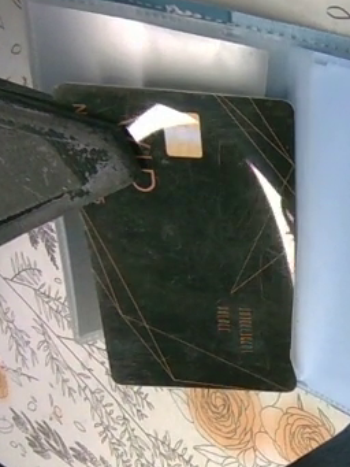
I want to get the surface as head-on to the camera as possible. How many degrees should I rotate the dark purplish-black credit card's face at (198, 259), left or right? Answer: turn it right by 25°
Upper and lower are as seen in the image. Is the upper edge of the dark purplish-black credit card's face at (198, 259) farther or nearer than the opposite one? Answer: nearer
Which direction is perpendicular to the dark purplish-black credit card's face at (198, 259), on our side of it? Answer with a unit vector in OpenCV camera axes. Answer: x=-0.42, y=0.29, z=-0.86
